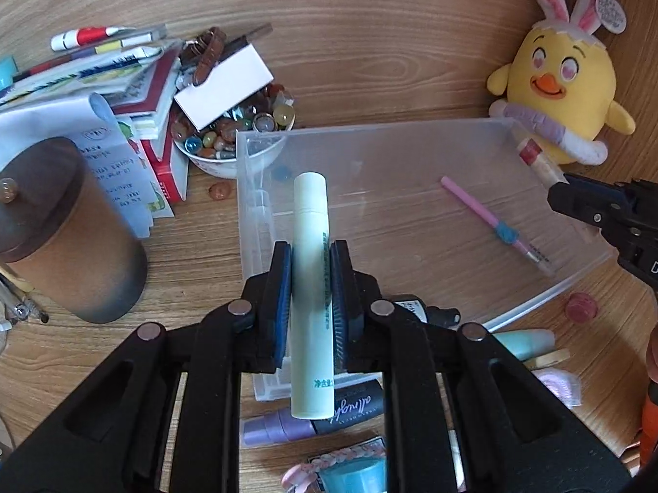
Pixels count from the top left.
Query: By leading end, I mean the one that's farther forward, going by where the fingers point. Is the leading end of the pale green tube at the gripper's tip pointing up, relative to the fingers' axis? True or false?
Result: True.
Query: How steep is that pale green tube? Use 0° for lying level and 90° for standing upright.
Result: 10°.
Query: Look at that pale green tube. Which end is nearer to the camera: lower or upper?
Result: Lower.
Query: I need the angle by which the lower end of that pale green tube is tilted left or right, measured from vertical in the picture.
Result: 0°.
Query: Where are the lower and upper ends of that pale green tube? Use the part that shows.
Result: <312, 420> and <311, 172>
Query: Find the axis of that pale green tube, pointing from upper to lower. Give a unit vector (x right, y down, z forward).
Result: (0.03, 0.94, -0.34)
